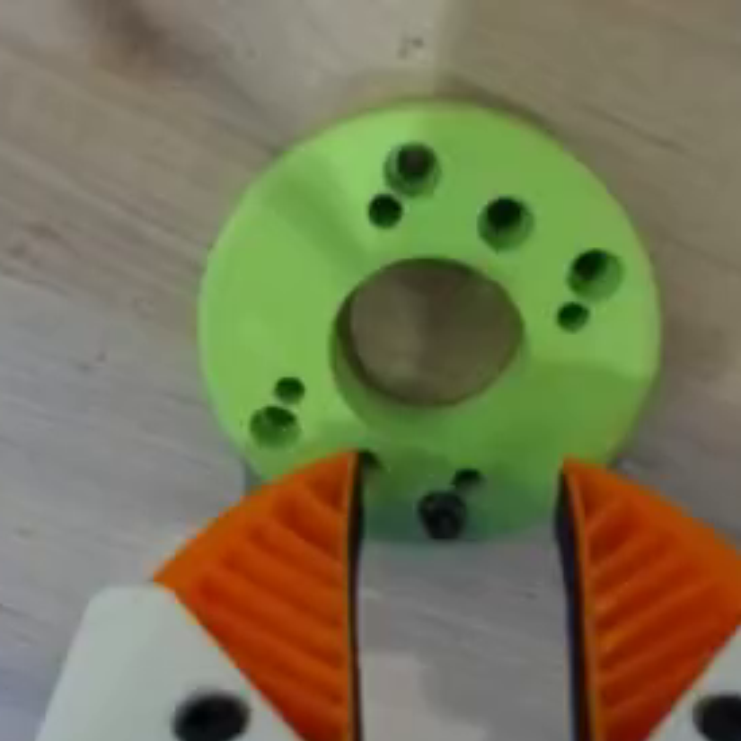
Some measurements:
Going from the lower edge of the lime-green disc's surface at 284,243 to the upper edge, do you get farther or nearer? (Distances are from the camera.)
nearer
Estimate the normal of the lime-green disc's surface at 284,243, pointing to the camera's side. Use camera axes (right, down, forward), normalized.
[-0.02, 0.31, -0.95]
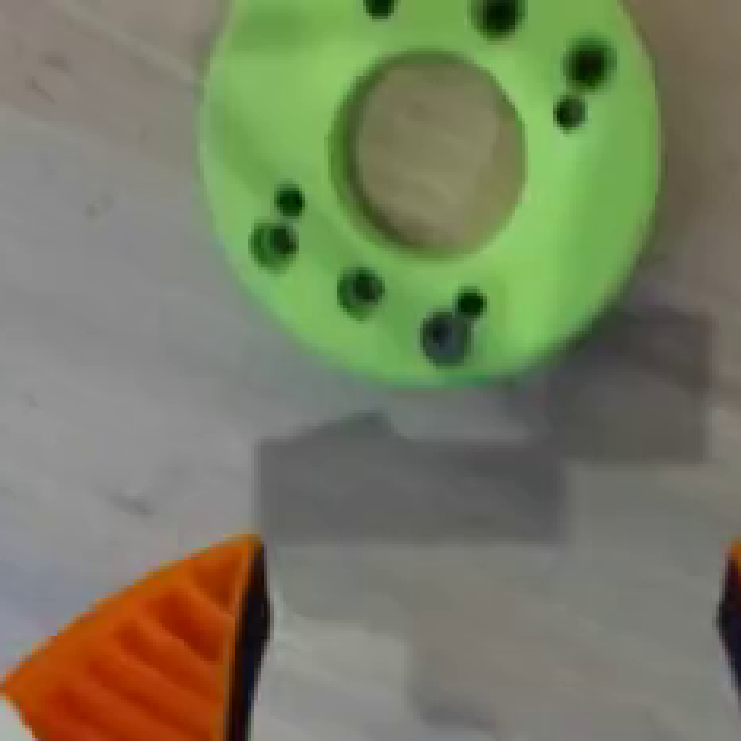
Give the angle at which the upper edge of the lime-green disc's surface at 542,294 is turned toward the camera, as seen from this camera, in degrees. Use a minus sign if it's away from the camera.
4
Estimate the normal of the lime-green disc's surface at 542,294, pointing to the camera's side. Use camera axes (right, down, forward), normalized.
[-0.07, 0.13, -0.99]
